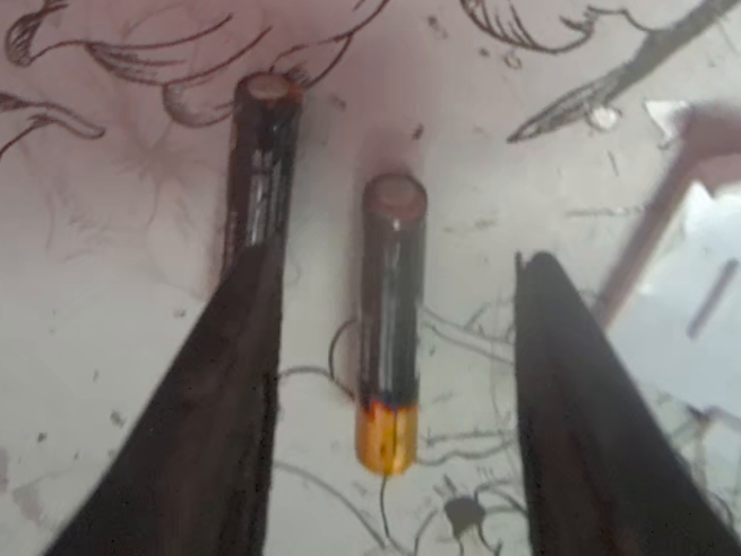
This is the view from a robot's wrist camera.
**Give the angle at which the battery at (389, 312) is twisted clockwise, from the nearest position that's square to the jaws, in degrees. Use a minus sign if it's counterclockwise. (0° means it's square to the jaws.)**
3

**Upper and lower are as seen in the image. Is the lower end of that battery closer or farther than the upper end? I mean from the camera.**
farther

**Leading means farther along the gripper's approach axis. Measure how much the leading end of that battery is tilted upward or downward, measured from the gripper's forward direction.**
72° upward

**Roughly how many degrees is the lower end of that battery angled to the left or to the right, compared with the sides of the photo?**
3° to the left

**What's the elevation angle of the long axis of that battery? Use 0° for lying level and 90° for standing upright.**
2°

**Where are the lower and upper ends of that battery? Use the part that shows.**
(380, 475) and (397, 172)

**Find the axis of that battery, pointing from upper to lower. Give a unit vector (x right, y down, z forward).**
x=-0.04, y=0.81, z=0.58

